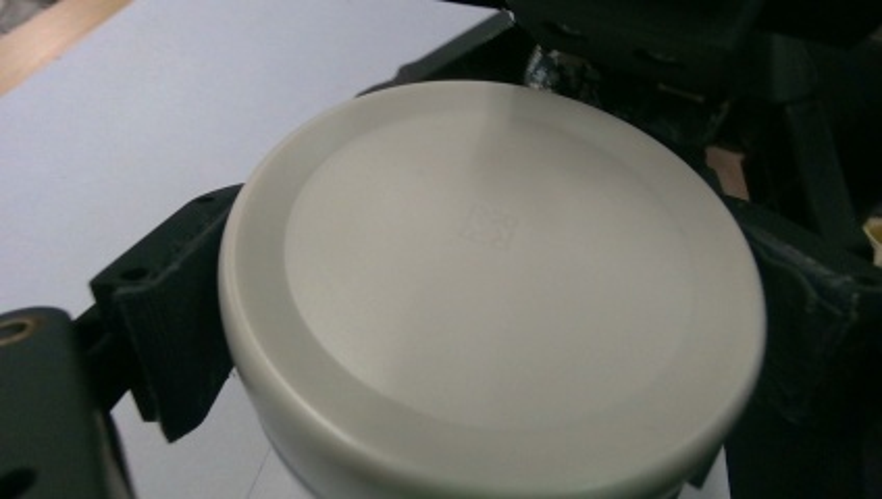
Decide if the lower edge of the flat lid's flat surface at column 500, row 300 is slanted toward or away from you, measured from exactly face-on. Toward me.
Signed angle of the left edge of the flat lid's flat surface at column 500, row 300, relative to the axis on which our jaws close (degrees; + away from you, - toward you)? -3
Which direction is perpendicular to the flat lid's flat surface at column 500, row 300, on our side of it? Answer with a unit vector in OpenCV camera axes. [0.05, -0.58, -0.81]
